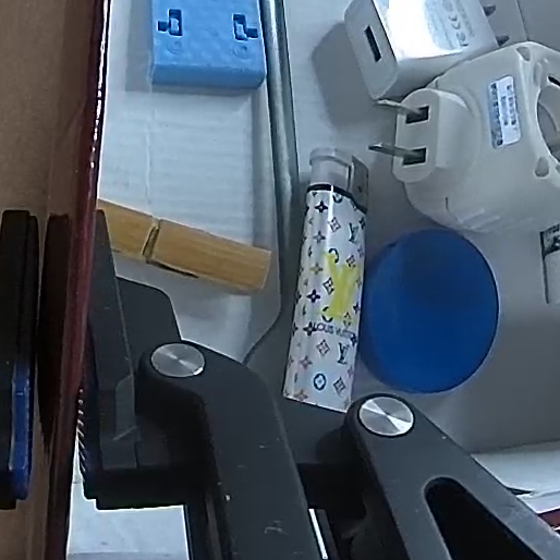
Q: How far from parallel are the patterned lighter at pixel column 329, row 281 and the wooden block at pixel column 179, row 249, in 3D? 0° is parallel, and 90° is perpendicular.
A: 82 deg
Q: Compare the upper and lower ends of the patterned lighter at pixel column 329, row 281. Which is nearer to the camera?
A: Lower
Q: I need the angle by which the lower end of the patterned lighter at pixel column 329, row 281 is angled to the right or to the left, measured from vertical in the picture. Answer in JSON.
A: {"direction": "left", "degrees": 4}
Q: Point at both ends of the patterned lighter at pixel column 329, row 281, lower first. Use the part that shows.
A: column 316, row 409 and column 335, row 151
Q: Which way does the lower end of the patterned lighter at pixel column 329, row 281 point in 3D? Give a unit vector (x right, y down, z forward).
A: x=-0.07, y=0.96, z=-0.26
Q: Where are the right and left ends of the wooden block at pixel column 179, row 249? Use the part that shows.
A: column 266, row 278 and column 92, row 218
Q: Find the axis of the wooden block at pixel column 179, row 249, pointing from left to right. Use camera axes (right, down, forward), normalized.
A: x=0.88, y=0.30, z=0.36
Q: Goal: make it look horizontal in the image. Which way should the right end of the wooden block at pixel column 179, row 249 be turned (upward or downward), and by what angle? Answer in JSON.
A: {"turn": "up", "degrees": 19}
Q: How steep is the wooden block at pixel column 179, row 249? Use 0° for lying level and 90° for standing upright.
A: 4 deg
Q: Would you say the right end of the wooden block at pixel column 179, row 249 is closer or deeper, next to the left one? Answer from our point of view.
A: Deeper
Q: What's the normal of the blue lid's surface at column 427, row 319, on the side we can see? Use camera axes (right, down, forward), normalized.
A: x=0.34, y=-0.13, z=-0.93
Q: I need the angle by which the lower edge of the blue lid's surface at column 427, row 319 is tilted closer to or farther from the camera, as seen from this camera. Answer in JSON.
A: {"direction": "closer", "degrees": 6}
